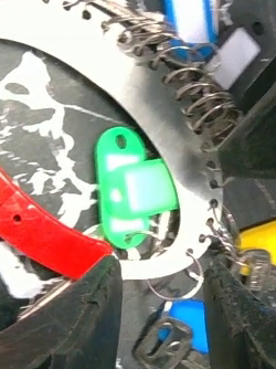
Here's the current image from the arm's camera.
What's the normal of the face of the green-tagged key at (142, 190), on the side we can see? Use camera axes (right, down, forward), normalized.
x=0.34, y=-0.02, z=-0.94
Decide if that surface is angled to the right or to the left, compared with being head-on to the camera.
Right
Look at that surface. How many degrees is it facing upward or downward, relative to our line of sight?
Up by 1°
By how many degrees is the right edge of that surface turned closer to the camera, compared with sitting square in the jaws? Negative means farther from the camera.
-23
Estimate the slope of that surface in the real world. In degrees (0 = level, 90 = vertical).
3°
